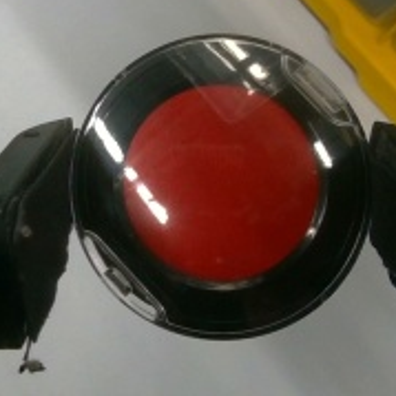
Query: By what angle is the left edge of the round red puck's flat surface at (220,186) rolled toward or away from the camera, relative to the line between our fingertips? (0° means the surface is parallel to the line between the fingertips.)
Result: Away from the camera by 3°.
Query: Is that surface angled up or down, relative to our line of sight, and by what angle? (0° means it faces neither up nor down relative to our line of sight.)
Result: Down by 4°.
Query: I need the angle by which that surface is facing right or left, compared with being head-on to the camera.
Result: Right by 3°.
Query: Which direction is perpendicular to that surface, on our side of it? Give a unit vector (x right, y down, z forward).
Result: (0.01, 0.09, -1.00)
